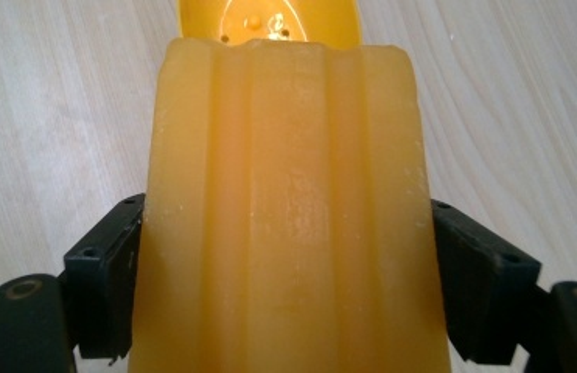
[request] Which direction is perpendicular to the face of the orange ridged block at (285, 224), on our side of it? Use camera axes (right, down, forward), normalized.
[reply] x=0.14, y=-0.21, z=-0.97
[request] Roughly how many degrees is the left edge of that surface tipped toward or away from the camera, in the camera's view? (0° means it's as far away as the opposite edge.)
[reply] Toward the camera by 7°.
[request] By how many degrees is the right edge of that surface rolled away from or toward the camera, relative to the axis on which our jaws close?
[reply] 0°.
